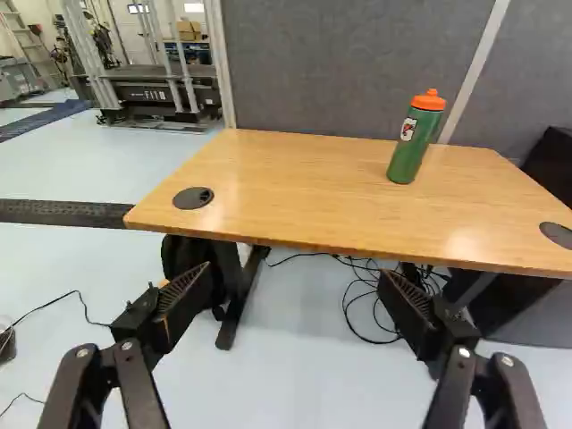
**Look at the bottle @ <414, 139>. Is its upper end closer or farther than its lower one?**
closer

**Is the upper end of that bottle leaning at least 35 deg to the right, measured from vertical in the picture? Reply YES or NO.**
NO

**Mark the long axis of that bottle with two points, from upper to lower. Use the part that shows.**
<434, 88> and <397, 183>

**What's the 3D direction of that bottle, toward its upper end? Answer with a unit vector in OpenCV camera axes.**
x=-0.01, y=-0.77, z=-0.64

